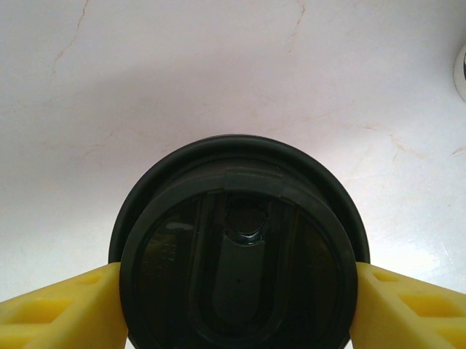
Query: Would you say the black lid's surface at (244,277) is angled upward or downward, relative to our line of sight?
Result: down
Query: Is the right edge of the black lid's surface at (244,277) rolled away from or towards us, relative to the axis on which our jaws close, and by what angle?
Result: 0°
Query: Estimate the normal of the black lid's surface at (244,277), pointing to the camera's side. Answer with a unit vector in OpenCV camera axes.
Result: [-0.01, 0.08, -1.00]
